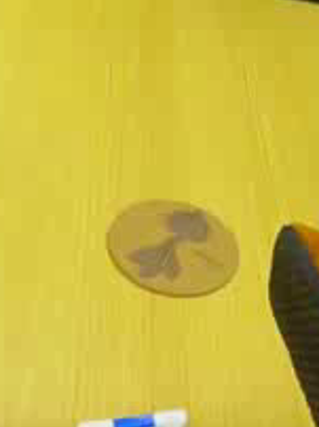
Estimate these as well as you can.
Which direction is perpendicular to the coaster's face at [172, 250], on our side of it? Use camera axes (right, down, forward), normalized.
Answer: [0.29, -0.60, -0.75]
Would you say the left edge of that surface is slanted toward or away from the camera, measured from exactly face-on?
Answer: toward
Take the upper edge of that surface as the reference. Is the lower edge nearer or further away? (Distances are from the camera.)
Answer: nearer
